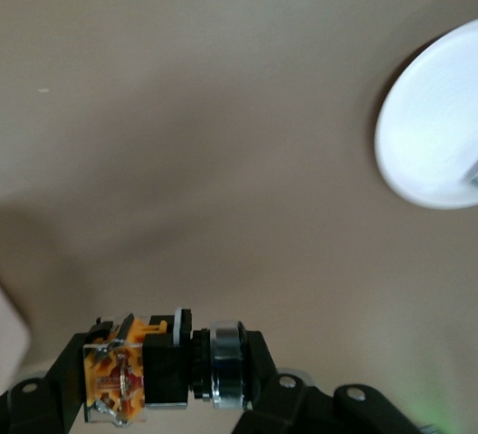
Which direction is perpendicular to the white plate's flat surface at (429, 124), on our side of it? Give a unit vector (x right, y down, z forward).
x=0.08, y=0.43, z=-0.90
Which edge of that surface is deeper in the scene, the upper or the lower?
lower
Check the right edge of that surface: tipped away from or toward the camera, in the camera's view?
away
